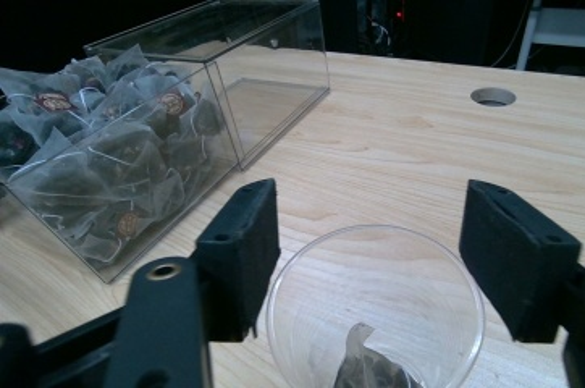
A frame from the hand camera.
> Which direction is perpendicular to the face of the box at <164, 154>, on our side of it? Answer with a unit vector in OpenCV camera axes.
x=0.80, y=0.23, z=-0.55
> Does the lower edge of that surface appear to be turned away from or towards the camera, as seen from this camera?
Away from the camera.
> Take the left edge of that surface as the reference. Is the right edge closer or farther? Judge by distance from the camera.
Farther.
